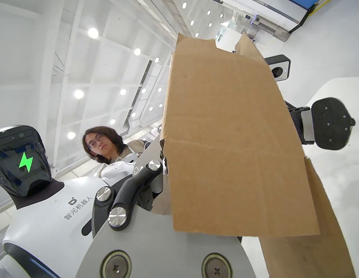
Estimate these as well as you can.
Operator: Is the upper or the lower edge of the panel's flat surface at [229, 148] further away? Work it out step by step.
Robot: Normal (right, down, forward): x=0.15, y=-0.34, z=-0.93
Result: Upper.
